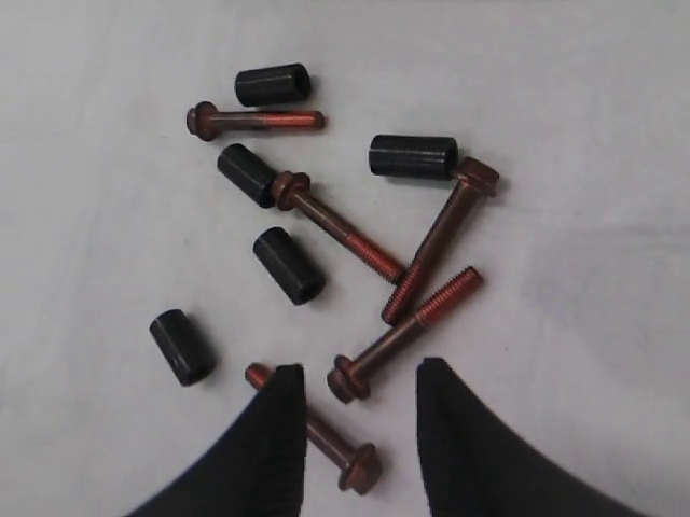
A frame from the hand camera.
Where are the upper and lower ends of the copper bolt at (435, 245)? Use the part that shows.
(484, 164) and (388, 323)
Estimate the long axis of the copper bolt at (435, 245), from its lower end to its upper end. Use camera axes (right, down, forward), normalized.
[0.49, -0.85, -0.19]
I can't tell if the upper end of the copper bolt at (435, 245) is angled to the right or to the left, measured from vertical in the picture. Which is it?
Right.
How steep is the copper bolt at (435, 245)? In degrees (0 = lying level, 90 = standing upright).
3°.
